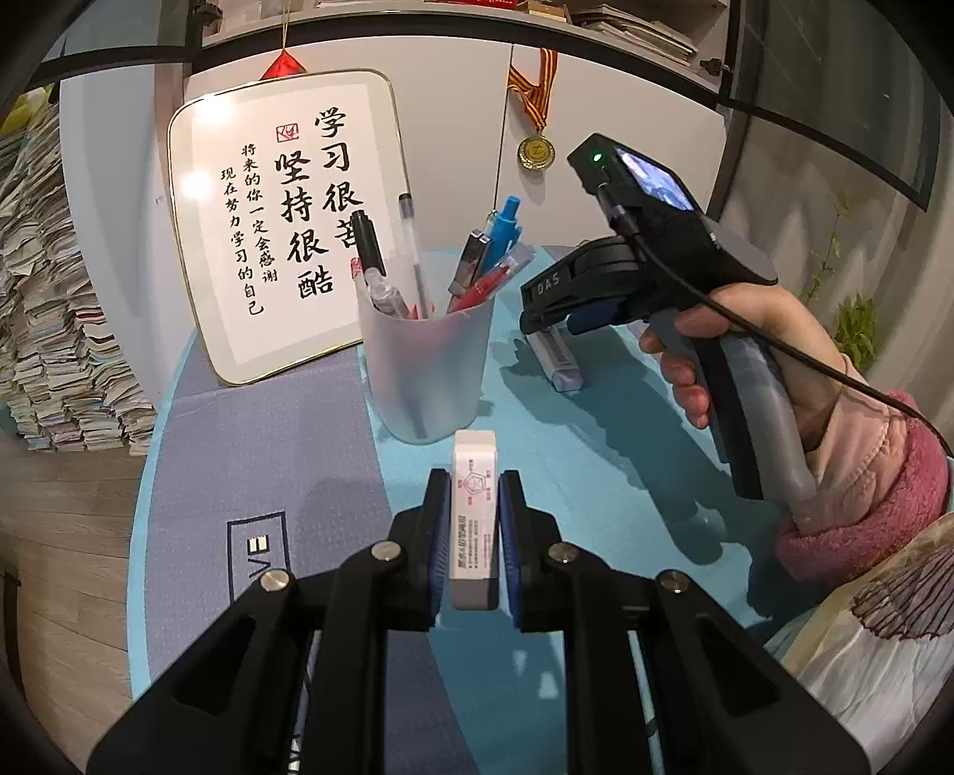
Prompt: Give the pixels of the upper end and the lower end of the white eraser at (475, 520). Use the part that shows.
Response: (476, 429) and (474, 610)

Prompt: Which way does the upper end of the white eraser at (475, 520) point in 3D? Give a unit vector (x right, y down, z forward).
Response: [0.02, -0.94, 0.35]

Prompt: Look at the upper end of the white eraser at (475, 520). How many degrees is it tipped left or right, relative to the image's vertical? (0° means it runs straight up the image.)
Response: Right by 1°

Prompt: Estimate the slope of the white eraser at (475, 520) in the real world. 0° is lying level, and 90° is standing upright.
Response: 25°

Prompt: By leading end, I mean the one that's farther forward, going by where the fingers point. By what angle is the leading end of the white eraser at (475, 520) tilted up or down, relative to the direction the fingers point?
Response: Up by 54°

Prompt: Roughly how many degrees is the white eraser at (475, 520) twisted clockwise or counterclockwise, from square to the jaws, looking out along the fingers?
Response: Clockwise by 1°

